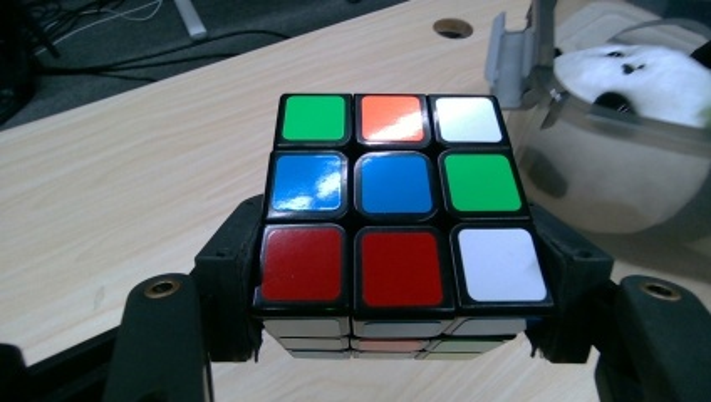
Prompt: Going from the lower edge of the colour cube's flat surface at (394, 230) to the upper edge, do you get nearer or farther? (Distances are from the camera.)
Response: farther

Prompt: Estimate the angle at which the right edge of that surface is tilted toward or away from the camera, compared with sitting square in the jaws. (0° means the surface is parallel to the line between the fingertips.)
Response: 0°

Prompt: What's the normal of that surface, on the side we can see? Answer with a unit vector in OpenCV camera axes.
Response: [0.00, -0.51, -0.86]

